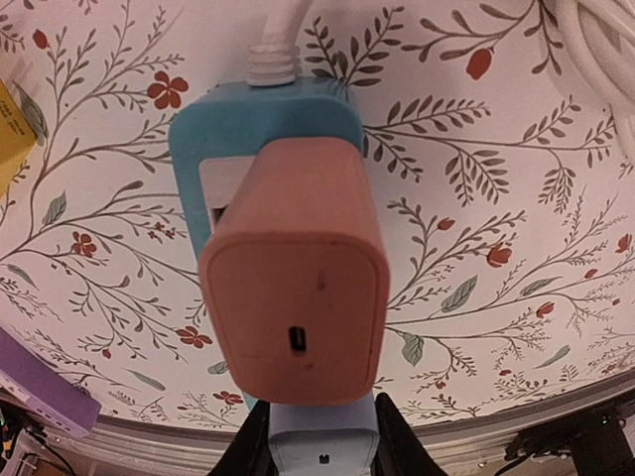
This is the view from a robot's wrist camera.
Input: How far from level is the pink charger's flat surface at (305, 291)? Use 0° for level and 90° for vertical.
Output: 4 degrees
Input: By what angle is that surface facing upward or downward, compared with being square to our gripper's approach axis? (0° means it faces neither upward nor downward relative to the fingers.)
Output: 4 degrees down
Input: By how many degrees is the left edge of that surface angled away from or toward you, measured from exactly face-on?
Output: 6 degrees away
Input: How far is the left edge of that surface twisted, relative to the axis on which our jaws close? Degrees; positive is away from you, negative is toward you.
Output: 3
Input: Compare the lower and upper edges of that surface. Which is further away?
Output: lower
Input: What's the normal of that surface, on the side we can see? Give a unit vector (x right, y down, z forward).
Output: (-0.05, 0.49, -0.87)
